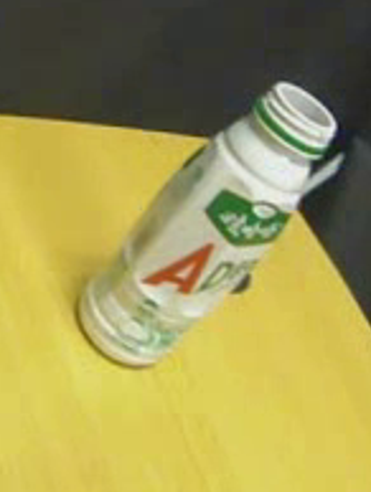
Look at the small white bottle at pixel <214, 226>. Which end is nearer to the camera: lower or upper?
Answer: Upper.
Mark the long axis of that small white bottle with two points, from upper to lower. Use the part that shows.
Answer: <318, 97> and <99, 351>
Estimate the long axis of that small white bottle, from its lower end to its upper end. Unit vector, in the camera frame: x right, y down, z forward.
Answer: [0.56, -0.69, -0.47]
